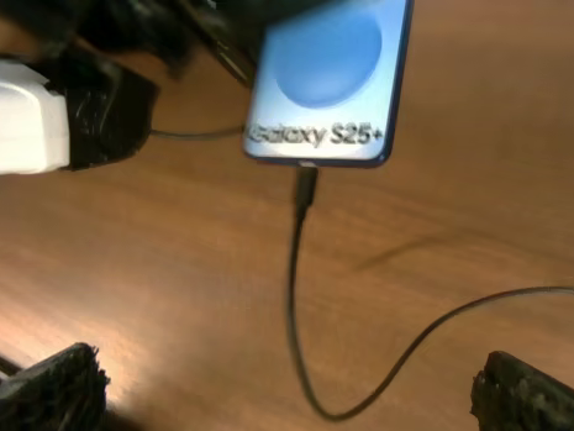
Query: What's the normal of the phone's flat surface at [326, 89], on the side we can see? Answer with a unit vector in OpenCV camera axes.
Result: [-0.42, -0.23, -0.88]
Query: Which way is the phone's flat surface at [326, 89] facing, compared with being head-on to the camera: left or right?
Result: Left.
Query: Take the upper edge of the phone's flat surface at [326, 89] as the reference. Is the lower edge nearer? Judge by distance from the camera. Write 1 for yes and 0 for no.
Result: 1
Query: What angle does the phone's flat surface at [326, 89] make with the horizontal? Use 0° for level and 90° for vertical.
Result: 11 degrees.
